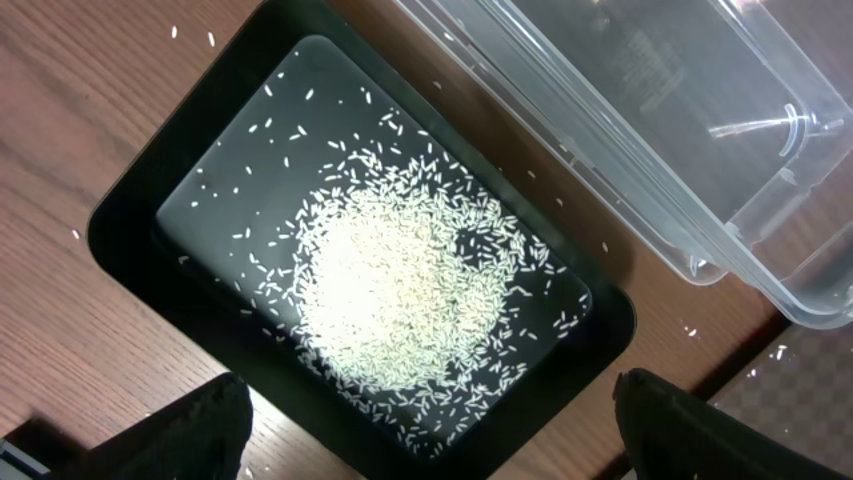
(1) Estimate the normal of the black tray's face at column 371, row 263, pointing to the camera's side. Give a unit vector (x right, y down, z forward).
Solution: [0.01, 0.19, -0.98]
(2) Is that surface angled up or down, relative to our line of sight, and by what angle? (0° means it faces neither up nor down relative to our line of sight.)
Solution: 14 deg down
